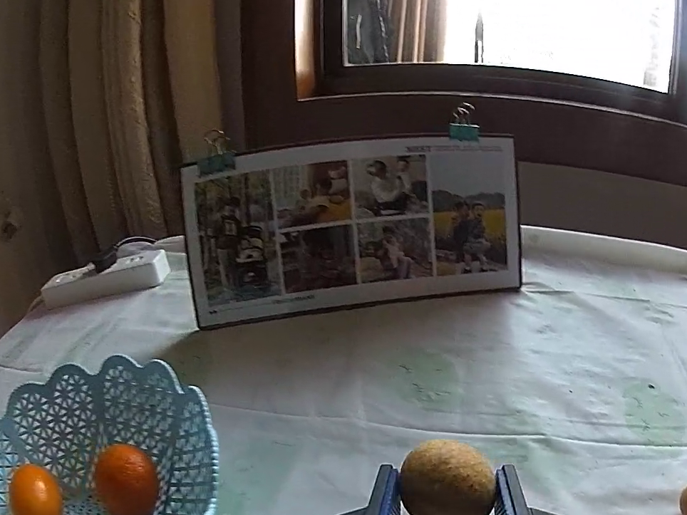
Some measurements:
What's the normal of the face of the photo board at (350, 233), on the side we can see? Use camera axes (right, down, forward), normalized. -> x=0.03, y=0.07, z=-1.00
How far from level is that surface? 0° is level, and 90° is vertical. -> 71°
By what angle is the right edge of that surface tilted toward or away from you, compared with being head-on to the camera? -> 3° away from me
